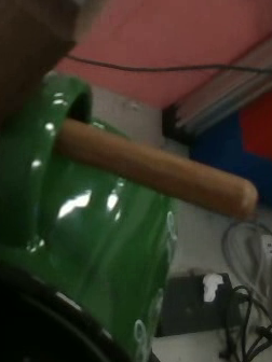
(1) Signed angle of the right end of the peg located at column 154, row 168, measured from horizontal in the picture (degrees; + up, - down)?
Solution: -20
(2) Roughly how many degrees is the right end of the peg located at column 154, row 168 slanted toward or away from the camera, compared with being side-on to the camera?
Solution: toward by 15°
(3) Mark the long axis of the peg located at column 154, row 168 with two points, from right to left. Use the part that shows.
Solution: column 256, row 206 and column 59, row 132
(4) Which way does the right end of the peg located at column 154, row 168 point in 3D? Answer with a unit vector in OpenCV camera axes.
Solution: (0.89, 0.35, -0.28)
